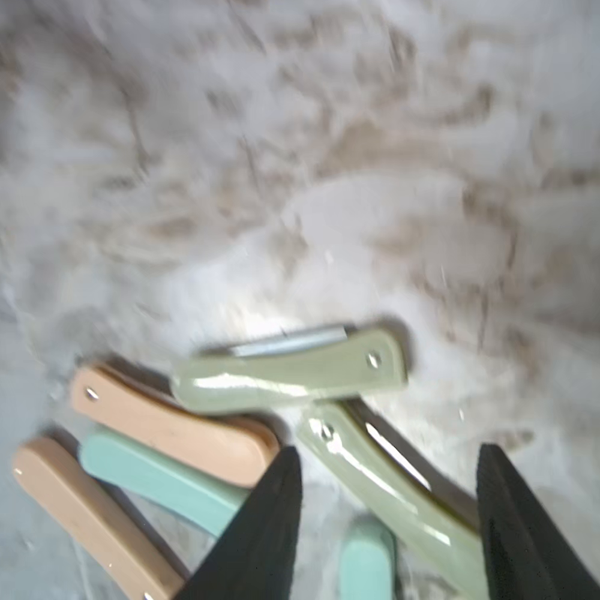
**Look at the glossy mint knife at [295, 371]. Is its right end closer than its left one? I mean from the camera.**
yep

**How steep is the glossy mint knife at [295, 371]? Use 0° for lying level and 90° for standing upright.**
1°

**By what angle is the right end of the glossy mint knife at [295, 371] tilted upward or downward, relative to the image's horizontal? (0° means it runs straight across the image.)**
up by 11°

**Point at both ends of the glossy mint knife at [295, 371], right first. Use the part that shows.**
[403, 349] and [171, 396]

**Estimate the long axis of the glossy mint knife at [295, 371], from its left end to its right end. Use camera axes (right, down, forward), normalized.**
x=0.89, y=-0.19, z=-0.42

